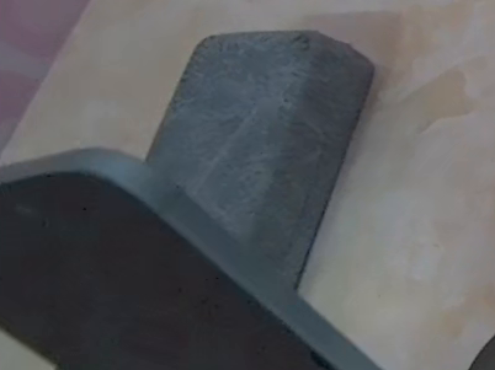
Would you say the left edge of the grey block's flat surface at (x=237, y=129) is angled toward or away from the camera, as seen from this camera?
Away.
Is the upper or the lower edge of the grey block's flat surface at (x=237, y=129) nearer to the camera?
Lower.
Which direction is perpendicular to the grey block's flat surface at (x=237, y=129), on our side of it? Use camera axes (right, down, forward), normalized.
[-0.73, -0.35, -0.59]
